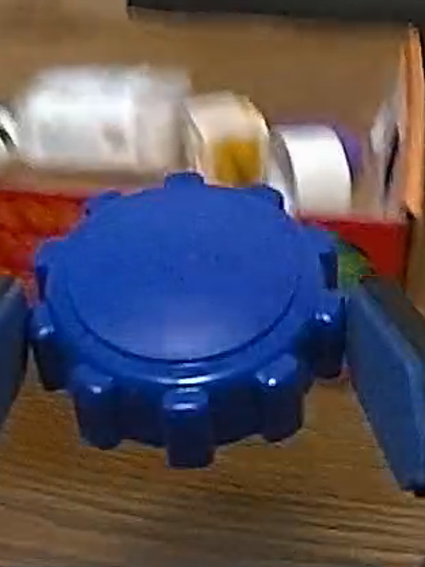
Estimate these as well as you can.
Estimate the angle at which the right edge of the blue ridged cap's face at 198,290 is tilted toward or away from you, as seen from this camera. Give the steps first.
Normal (right, down, forward): x=-0.03, y=-0.62, z=-0.79
Result: Toward by 3°.

